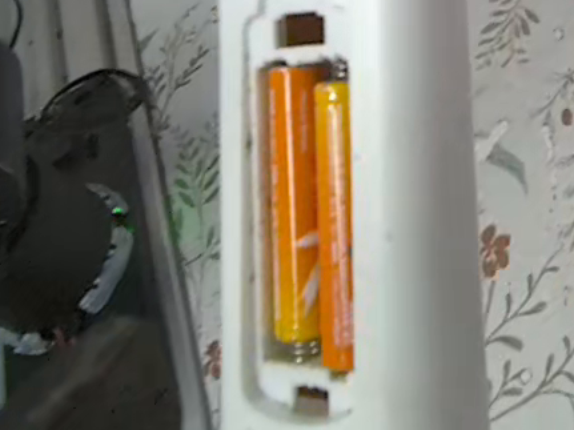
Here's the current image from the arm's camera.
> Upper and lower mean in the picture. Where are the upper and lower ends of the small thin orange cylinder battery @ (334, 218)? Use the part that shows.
(332, 76) and (338, 374)
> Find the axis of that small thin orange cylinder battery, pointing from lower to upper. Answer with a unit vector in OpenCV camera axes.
(-0.07, -0.98, -0.16)
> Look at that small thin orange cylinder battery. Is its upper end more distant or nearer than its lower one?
Nearer.
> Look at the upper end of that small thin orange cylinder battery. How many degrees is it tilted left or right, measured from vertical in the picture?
1 degree left.
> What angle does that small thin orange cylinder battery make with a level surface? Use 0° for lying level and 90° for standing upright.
32 degrees.
